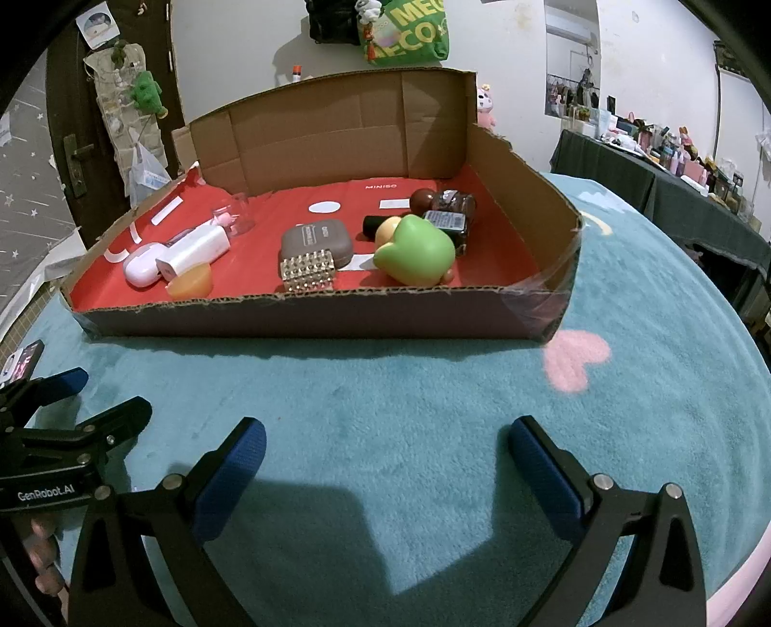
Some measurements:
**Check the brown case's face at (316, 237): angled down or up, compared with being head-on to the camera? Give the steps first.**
Normal (right, down, forward): [-0.03, -0.71, -0.71]
Result: up

